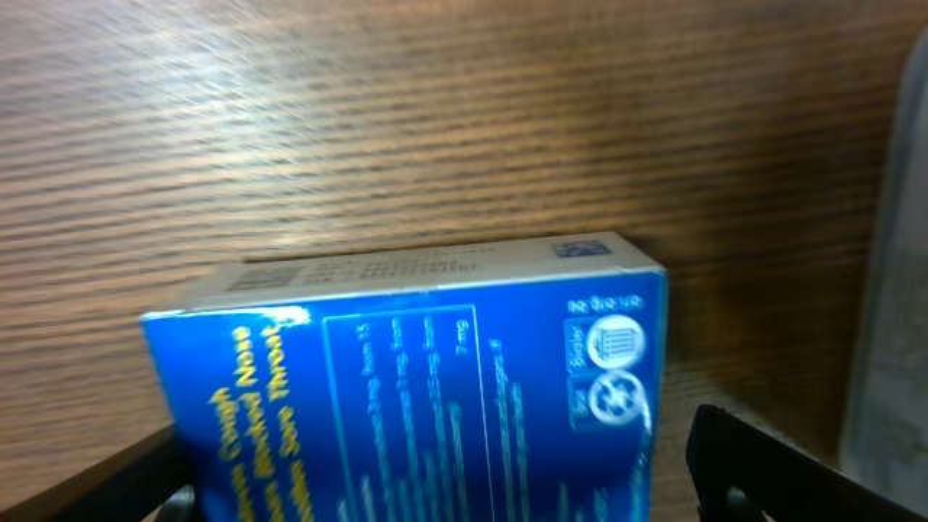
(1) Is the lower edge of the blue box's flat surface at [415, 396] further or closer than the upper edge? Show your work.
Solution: Normal (right, down, forward): x=-0.01, y=0.23, z=-0.97
Result: Further.
